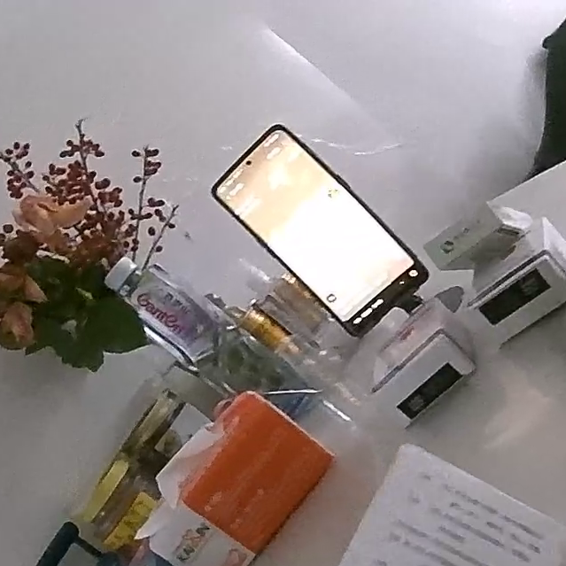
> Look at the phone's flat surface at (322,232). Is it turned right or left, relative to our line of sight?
left
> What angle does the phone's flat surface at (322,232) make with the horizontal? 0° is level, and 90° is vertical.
78°
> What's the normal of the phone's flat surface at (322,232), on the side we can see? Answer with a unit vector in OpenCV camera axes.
x=-0.26, y=0.10, z=-0.96
